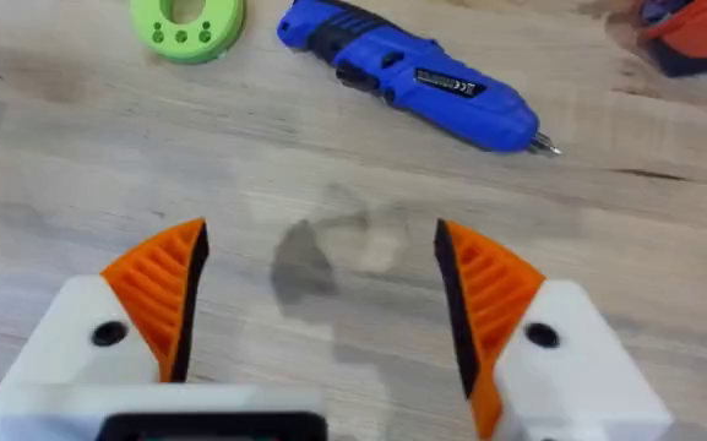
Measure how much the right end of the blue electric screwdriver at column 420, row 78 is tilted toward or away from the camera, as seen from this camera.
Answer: toward the camera by 5 degrees
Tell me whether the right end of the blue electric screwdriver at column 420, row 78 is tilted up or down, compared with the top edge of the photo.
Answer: down
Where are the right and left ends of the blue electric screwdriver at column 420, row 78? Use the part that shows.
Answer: column 559, row 152 and column 286, row 6
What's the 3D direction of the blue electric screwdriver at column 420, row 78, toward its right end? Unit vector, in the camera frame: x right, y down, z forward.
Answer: (0.86, 0.51, -0.05)
